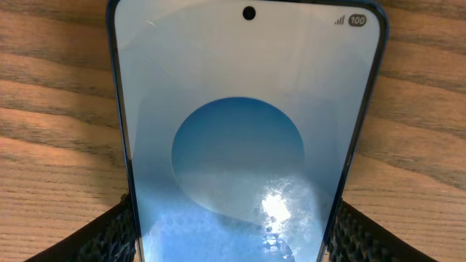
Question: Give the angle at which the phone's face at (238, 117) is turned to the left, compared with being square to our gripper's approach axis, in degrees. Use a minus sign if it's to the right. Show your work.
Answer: Normal (right, down, forward): x=0.00, y=0.41, z=-0.91
Fingers: x=0.01, y=-0.44, z=0.90
Result: -1

